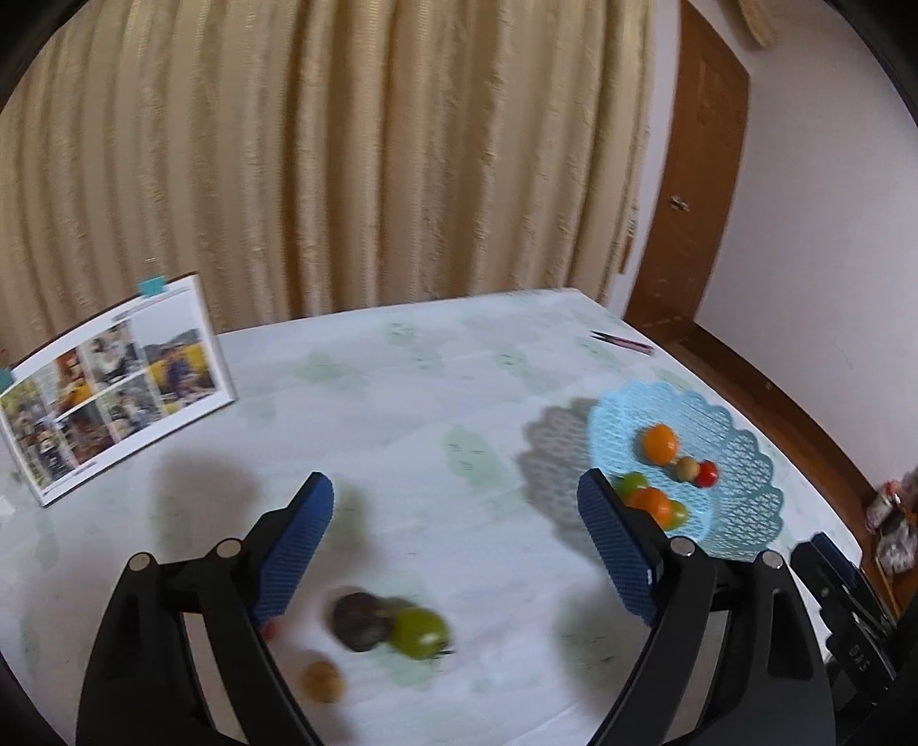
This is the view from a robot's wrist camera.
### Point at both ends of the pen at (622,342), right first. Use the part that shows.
(654,351) and (589,333)

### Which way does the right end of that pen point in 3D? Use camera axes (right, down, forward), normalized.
(0.96, 0.23, -0.17)

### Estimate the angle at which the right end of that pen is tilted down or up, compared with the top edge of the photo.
Down by 15°.

